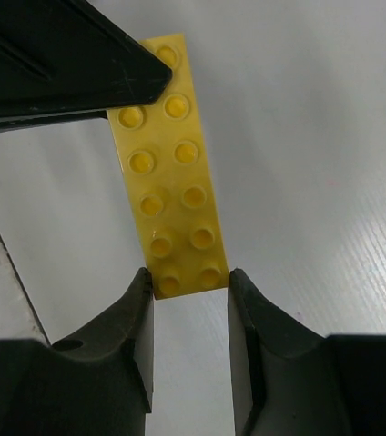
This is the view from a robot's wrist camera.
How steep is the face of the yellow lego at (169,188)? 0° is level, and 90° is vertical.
22 deg.
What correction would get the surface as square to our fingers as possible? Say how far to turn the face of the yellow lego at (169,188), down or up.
Turn it down by 33 deg.
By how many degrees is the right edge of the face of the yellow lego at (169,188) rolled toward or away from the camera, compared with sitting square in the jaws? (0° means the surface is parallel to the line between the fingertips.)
Away by 1 deg.
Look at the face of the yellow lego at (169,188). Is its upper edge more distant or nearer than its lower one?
Nearer.
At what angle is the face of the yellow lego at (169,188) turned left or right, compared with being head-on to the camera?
Left by 4 deg.
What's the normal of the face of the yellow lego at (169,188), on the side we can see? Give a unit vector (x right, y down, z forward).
(0.00, 0.25, -0.97)
